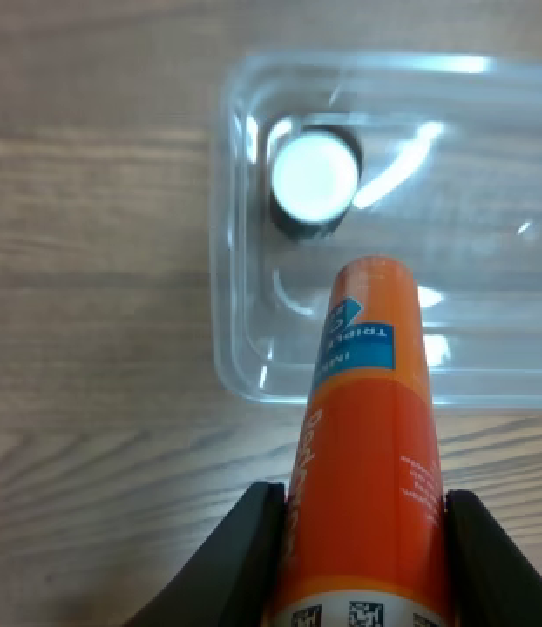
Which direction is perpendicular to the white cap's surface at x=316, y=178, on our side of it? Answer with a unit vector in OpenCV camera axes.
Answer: (-0.13, 0.22, -0.97)
